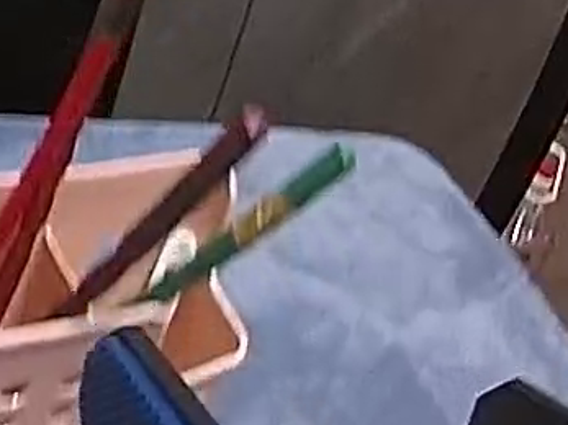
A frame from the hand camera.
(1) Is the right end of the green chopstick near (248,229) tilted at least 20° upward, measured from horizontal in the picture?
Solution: yes
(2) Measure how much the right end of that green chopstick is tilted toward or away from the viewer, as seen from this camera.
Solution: toward the viewer by 25°
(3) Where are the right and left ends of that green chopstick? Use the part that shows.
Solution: (350,151) and (143,302)
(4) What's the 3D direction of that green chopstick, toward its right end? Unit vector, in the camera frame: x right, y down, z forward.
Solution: x=0.76, y=-0.52, z=-0.39
